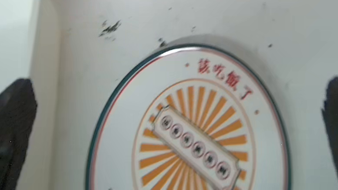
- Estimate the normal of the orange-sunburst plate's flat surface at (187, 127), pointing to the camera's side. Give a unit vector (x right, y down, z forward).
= x=-0.27, y=-0.35, z=-0.89
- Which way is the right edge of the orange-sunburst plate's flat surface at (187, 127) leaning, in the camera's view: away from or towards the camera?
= towards
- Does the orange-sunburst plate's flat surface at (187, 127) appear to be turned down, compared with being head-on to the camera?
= nope
